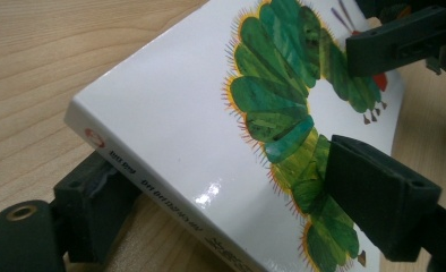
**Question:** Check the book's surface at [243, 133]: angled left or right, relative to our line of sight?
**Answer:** right

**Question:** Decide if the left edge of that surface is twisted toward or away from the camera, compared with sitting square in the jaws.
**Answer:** toward

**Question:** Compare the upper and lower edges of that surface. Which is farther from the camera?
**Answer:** the upper edge

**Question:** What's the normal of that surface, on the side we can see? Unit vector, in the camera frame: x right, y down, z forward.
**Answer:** (0.54, -0.27, -0.79)

